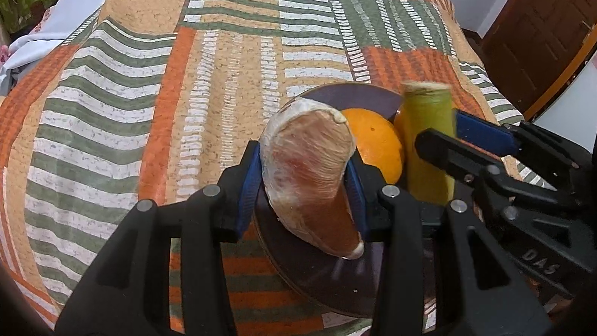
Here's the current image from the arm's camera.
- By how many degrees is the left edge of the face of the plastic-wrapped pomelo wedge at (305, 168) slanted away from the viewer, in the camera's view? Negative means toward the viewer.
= 11
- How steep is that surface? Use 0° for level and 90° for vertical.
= 45 degrees
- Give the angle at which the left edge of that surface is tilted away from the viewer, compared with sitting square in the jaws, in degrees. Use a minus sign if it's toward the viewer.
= 12
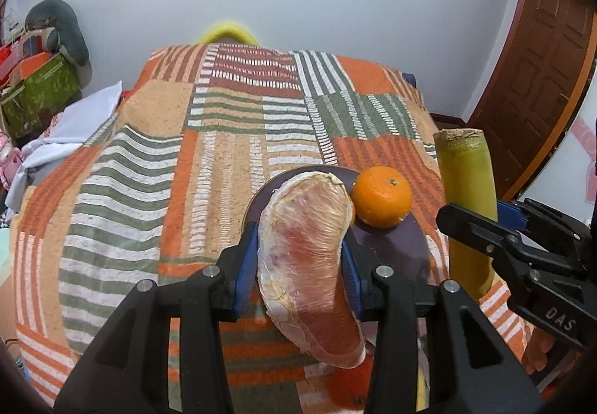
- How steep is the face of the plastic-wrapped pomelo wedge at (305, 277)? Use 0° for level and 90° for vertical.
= 40 degrees
